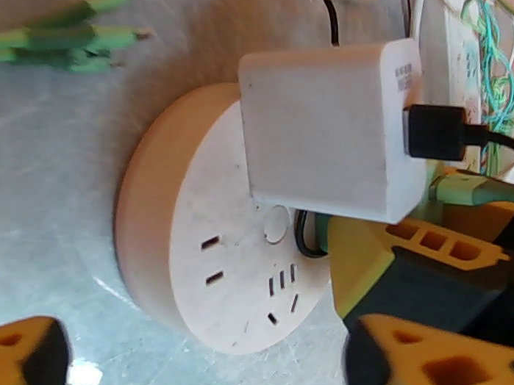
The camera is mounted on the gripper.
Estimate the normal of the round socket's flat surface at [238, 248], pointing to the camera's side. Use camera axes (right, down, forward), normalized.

(0.73, 0.16, -0.66)

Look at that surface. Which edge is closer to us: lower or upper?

upper

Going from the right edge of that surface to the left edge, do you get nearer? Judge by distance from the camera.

yes

